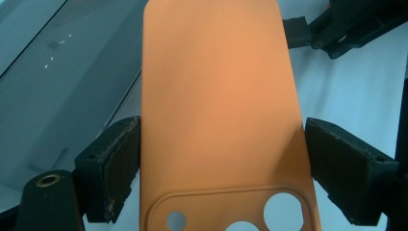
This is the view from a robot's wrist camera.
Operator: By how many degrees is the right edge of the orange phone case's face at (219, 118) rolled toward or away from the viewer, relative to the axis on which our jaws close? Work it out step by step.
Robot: Normal (right, down, forward): [-0.02, -0.28, -0.96]
Line between the fingertips: [1.00, 0.00, 0.00]
Result: 1 degree toward the viewer
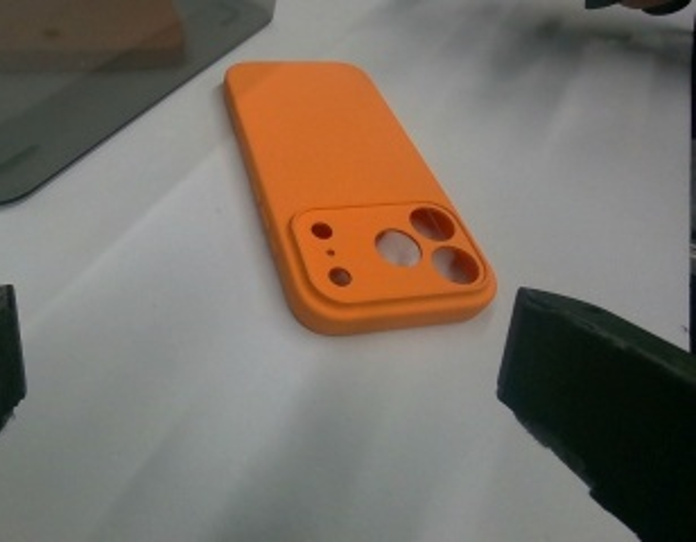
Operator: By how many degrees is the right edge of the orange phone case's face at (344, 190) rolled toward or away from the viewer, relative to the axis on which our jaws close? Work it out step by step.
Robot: Normal (right, down, forward): [0.28, -0.63, -0.72]
Line between the fingertips: [0.97, 0.00, 0.26]
Result: 5 degrees away from the viewer
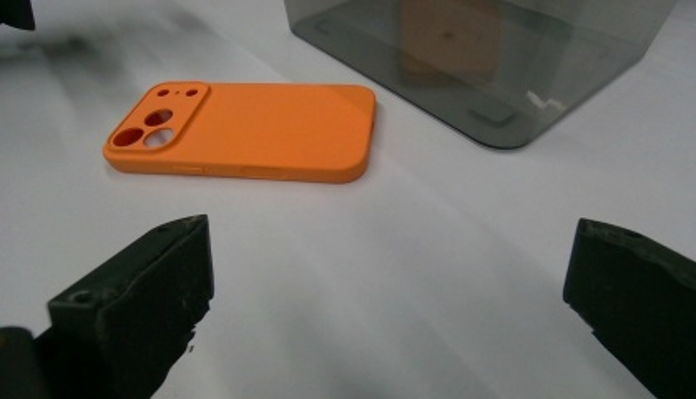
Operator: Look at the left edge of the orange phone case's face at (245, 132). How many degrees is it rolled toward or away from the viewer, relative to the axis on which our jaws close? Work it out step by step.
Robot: Normal (right, down, forward): [-0.06, -0.63, -0.77]
Line between the fingertips: [1.00, 0.01, 0.00]
Result: 3 degrees away from the viewer
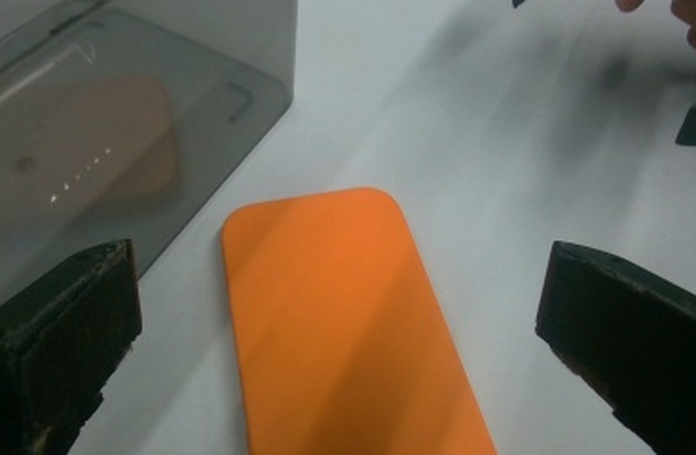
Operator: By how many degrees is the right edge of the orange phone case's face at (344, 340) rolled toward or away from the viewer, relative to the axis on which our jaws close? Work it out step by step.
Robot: Normal (right, down, forward): [0.13, -0.50, -0.85]
Line between the fingertips: [0.99, 0.00, 0.11]
Result: 2 degrees away from the viewer
